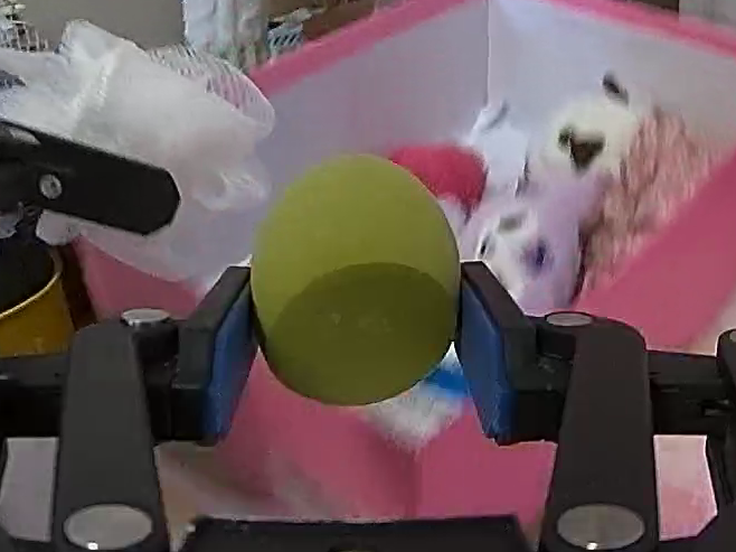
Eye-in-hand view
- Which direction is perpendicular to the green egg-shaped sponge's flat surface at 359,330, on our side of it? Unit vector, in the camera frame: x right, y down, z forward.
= (0.10, 0.41, -0.91)
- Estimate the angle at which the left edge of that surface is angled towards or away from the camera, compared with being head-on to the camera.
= towards the camera by 6°
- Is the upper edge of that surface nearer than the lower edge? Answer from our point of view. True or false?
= true
